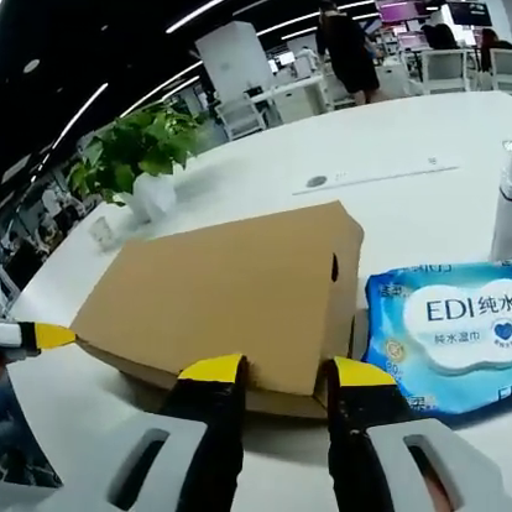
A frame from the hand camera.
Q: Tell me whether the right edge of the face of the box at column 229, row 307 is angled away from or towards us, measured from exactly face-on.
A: towards
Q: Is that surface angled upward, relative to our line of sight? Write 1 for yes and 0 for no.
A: 1
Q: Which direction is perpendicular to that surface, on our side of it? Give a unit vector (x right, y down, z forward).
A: x=-0.42, y=-0.68, z=-0.61
